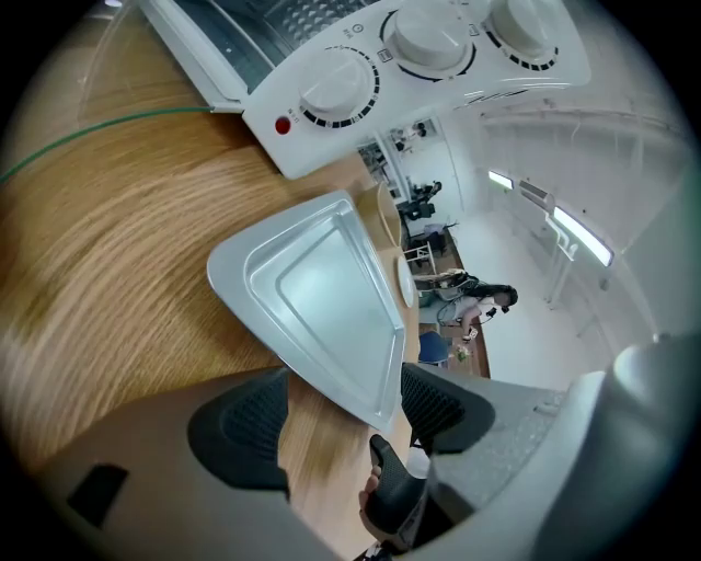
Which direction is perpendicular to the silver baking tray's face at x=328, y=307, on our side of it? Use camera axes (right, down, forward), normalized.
(0.84, -0.20, -0.50)
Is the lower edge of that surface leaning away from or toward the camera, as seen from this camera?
Toward the camera.
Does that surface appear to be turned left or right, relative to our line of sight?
Right.
